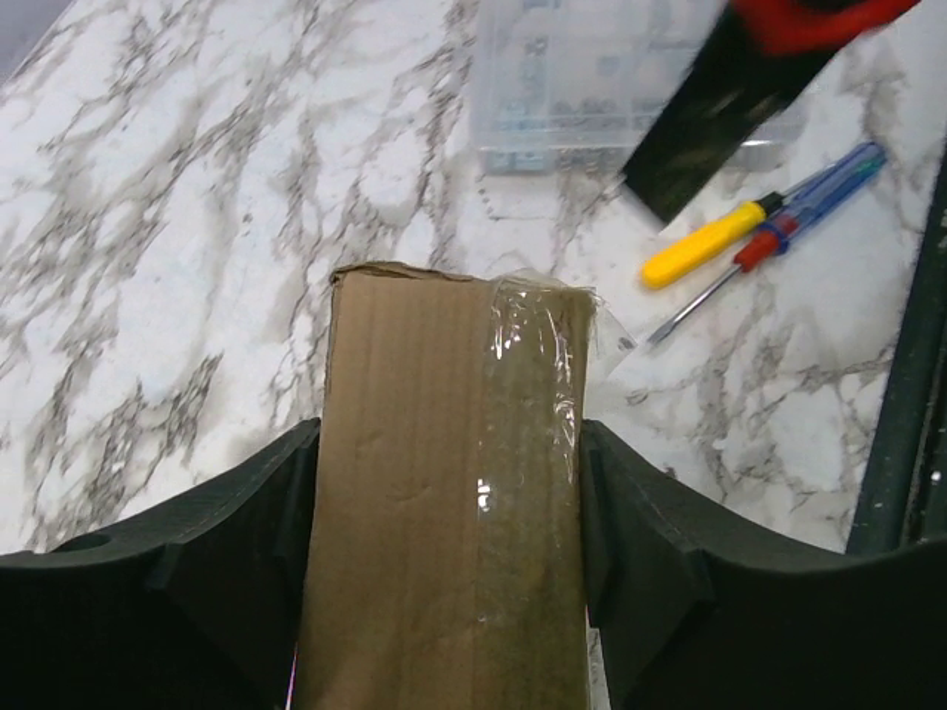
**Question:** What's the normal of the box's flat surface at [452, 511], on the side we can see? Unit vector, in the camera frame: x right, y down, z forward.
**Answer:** x=0.04, y=-0.25, z=-0.97

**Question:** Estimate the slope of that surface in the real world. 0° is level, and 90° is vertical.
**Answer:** 11 deg

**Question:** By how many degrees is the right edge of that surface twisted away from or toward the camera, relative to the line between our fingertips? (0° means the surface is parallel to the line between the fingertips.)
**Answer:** away by 3 deg

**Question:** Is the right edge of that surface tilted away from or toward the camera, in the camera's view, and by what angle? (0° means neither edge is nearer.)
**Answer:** 0 deg

